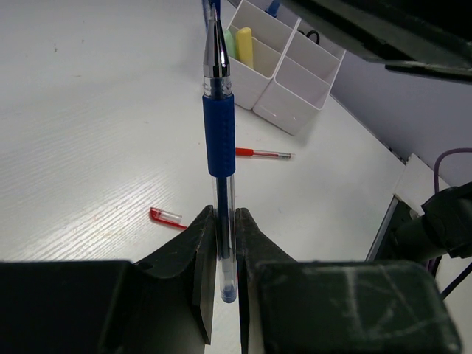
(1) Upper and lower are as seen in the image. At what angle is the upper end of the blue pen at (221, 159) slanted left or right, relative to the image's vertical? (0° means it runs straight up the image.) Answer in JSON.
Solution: {"direction": "left", "degrees": 3}
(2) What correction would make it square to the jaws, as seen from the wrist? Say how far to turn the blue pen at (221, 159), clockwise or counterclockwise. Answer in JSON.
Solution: {"turn": "none", "degrees": 0}
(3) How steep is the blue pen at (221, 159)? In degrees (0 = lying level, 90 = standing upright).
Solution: 58 degrees
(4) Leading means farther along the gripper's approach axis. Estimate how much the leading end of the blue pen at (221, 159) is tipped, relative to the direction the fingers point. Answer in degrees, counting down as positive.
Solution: -73
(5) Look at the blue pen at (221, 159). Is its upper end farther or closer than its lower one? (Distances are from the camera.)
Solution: Closer
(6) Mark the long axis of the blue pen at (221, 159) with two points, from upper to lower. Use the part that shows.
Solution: (213, 4) and (229, 302)
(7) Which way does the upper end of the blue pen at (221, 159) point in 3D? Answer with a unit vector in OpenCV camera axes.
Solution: x=-0.02, y=-0.83, z=-0.55
